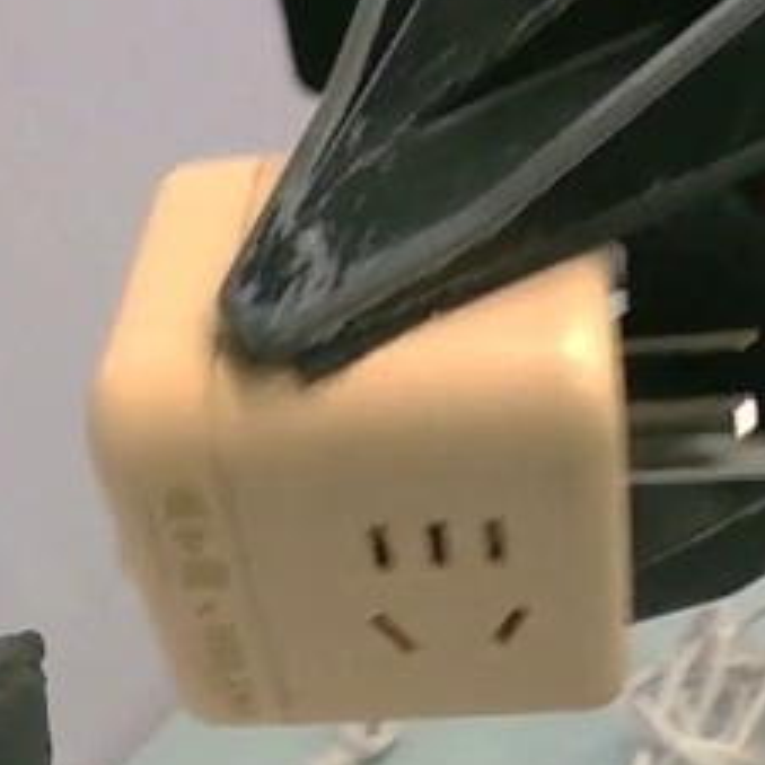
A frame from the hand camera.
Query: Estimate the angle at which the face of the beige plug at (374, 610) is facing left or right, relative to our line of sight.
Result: 8° left
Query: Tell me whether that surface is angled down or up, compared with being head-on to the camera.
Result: Down
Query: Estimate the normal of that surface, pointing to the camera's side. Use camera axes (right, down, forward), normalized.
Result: (-0.10, 0.60, -0.79)
